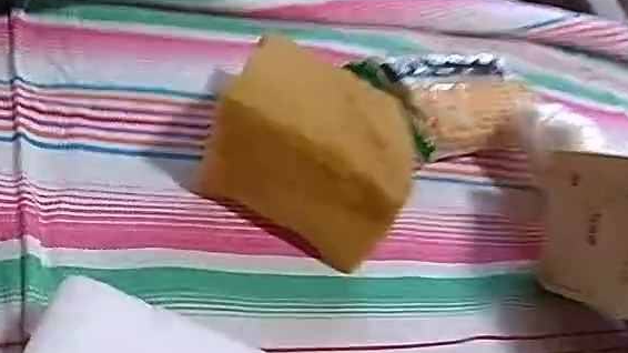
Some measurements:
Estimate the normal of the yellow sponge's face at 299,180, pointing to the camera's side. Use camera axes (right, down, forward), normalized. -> (-0.12, 0.44, -0.89)
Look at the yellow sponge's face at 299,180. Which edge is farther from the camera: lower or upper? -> The lower edge.
